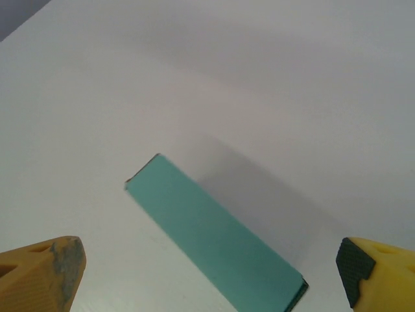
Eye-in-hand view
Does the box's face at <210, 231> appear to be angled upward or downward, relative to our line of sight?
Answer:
Up
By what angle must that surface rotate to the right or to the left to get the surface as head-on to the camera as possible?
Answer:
Turn it right by 9 degrees
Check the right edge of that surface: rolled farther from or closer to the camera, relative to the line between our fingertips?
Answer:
Closer
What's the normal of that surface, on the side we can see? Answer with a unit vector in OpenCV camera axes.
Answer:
[-0.16, -0.45, -0.88]
